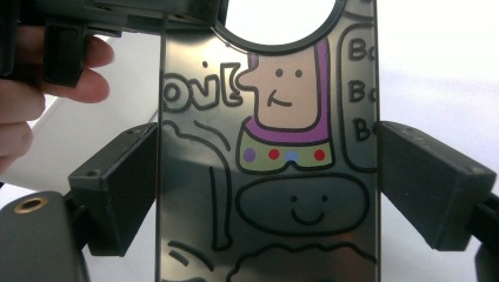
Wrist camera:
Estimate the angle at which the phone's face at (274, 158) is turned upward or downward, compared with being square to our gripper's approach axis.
Upward by 19 degrees
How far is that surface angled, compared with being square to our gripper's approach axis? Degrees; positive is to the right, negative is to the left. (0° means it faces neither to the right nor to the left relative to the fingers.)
-2
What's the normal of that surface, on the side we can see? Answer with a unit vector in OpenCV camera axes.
x=-0.02, y=-0.01, z=-1.00
